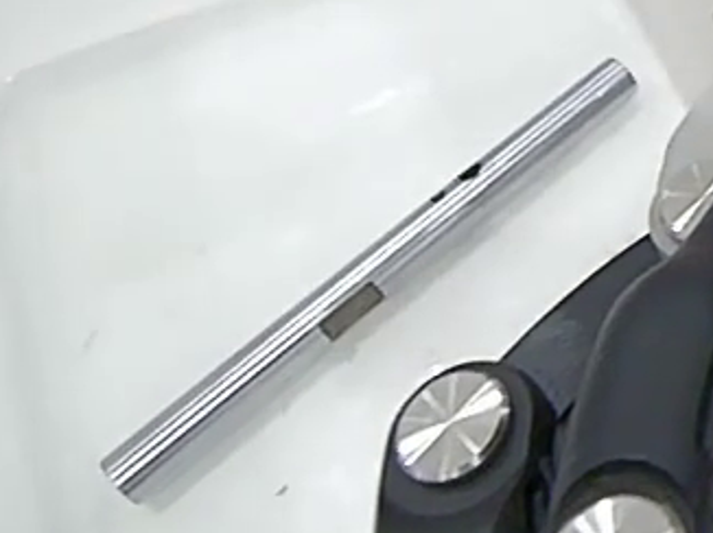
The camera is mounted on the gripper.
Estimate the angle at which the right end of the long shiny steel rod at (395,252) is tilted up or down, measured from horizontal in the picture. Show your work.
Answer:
Ends: right (627,69); left (109,481)
Result: 39 degrees up
